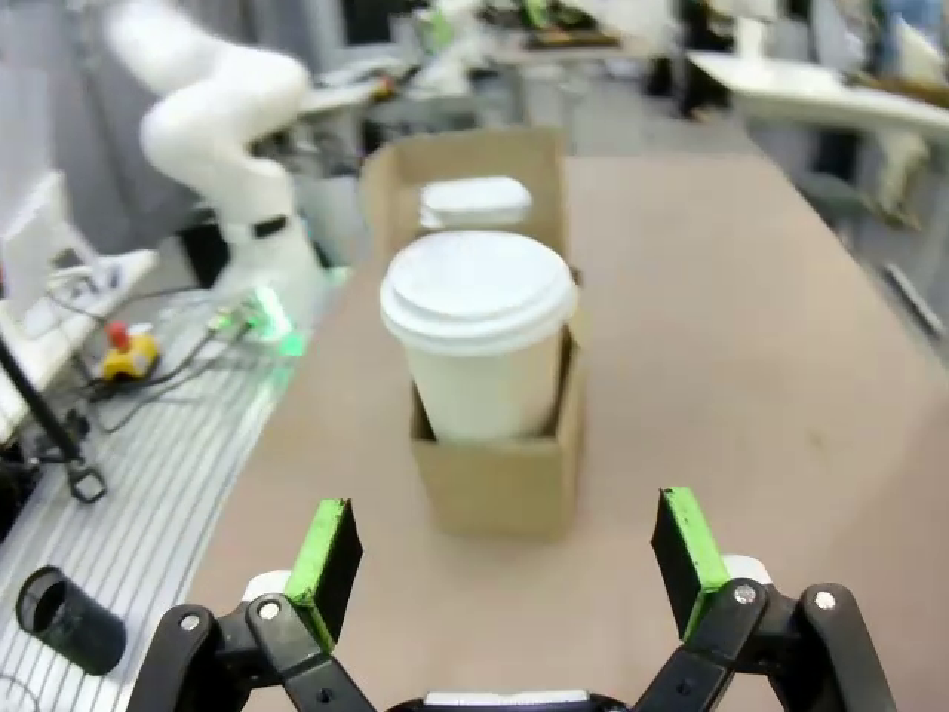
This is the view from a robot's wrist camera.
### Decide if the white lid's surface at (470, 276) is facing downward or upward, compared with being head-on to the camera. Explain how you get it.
Normal (right, down, forward): x=-0.05, y=-0.63, z=-0.77
Result: upward

